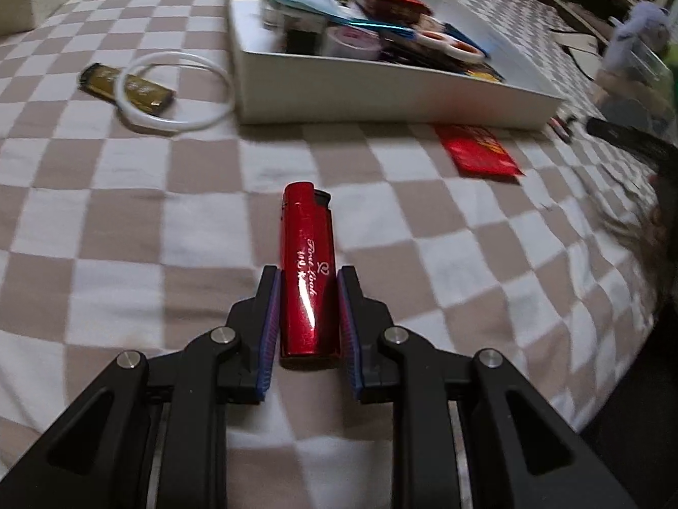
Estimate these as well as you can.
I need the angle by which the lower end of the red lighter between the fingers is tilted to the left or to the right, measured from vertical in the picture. 2 deg right.
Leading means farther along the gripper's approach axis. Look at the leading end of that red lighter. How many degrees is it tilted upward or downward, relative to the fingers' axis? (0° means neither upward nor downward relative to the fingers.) 36 deg up.
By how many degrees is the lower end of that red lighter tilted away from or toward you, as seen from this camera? 27 deg toward.
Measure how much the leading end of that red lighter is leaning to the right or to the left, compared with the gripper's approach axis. 2 deg left.
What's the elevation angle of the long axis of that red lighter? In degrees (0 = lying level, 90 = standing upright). 1 deg.
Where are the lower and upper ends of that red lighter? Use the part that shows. [311, 365] and [304, 181]
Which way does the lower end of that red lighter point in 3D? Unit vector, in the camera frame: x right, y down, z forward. (0.09, 0.88, -0.46)
